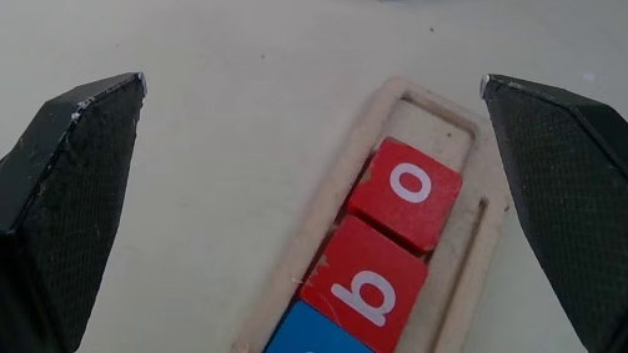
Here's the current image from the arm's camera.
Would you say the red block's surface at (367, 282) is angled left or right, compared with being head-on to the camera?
right
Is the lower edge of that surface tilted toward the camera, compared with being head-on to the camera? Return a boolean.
true
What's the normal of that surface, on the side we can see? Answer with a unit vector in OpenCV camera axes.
[0.16, -0.35, -0.92]
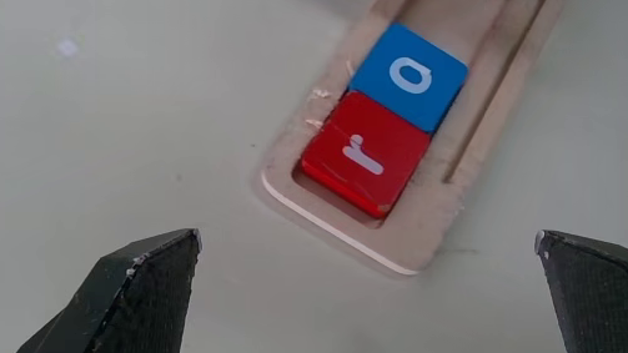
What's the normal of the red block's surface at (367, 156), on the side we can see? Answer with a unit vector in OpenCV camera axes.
[0.11, -0.32, -0.94]
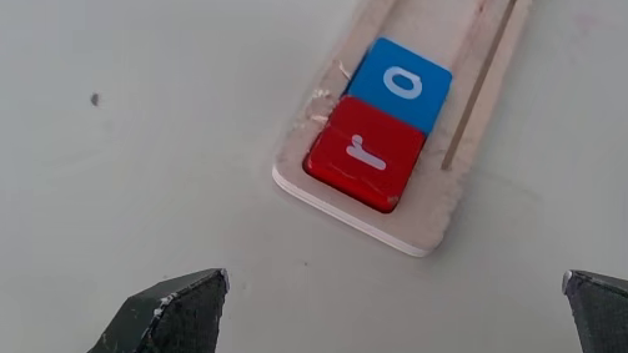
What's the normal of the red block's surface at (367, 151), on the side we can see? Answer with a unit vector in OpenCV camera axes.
[0.16, -0.46, -0.87]
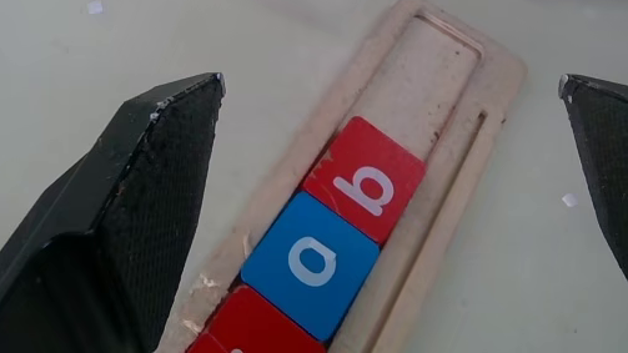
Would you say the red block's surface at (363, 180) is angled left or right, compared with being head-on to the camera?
right
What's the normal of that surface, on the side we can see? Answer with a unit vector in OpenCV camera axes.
[0.14, -0.22, -0.97]
